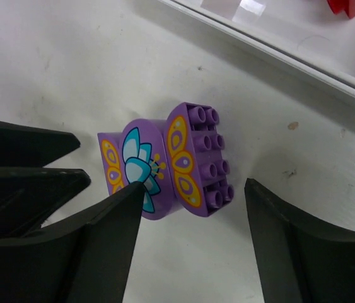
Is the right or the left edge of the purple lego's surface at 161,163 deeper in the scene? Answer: The left edge
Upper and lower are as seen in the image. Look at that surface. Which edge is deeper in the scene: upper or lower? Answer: The lower edge
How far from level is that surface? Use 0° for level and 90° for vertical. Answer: 0°
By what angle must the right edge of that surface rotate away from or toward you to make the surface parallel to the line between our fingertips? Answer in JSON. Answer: {"turn": "away", "degrees": 30}
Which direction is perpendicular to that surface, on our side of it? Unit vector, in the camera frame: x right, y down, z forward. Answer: (-0.59, 0.08, -0.80)
